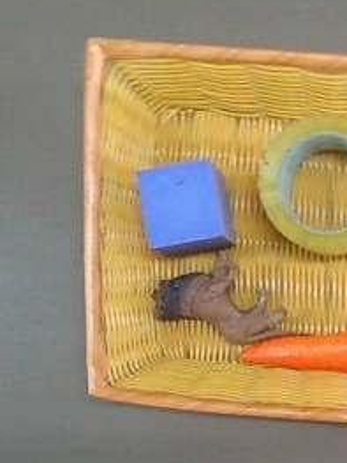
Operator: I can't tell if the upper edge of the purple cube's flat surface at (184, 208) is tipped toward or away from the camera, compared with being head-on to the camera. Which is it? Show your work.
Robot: Normal (right, down, forward): (-0.22, -0.14, -0.97)
Result: away from the camera
